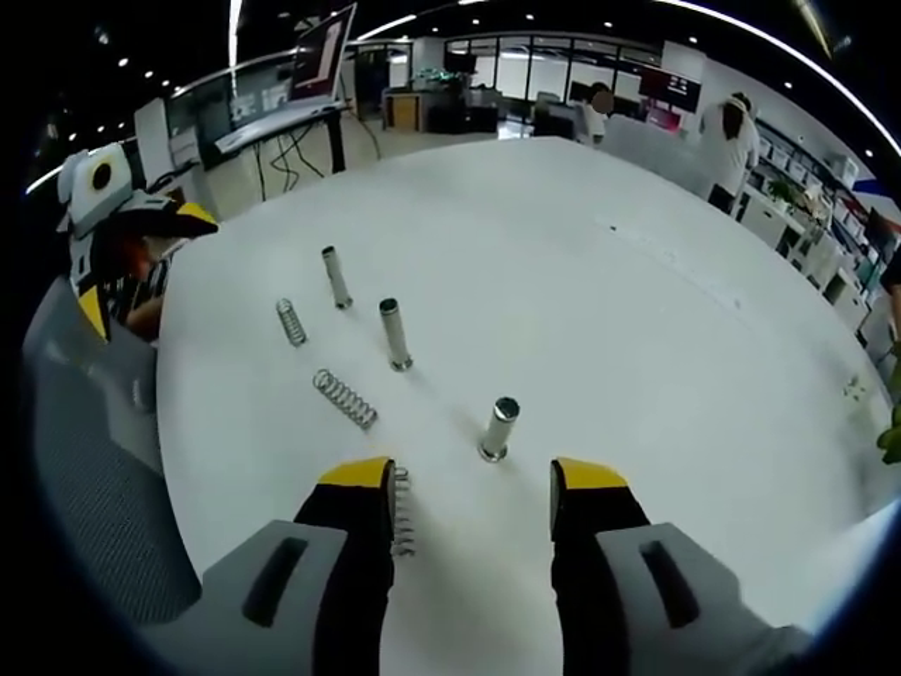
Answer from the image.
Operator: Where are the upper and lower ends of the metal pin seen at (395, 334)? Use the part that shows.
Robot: (387, 298) and (403, 371)
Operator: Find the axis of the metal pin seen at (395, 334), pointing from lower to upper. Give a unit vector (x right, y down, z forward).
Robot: x=-0.01, y=-0.65, z=-0.76
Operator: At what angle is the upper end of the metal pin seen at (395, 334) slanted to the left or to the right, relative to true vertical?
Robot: 0°.
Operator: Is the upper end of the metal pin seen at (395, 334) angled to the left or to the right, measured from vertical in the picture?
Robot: Left.
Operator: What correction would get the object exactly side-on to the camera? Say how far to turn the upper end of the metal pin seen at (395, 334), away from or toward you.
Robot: Turn it 48° away from me.
